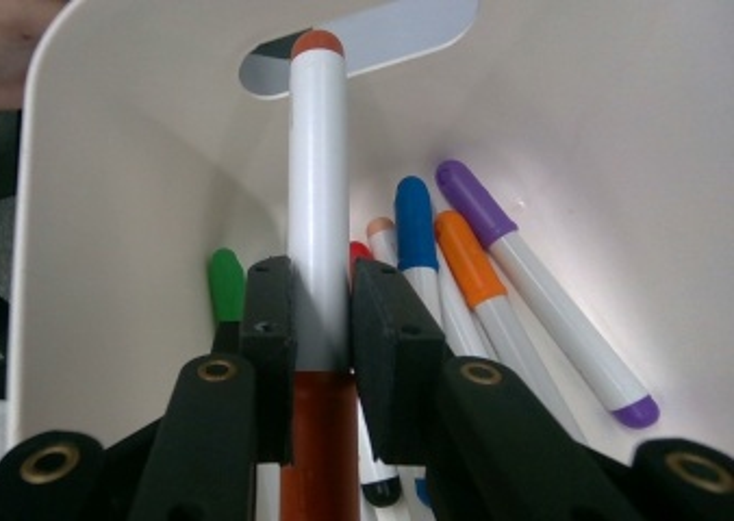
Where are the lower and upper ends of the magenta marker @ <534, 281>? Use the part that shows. <644, 427> and <443, 162>
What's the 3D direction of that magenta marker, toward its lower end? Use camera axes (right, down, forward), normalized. (0.53, 0.83, -0.19)
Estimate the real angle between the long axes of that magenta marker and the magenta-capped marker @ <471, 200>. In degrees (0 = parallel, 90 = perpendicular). 6 deg
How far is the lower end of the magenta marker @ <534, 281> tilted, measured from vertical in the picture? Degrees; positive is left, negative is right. -37
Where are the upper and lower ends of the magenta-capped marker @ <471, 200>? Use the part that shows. <442, 164> and <502, 238>
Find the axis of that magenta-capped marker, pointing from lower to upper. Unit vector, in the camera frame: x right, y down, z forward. (-0.52, -0.80, 0.29)
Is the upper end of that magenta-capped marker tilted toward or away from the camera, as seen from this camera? away
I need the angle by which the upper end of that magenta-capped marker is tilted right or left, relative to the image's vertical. 39 deg left
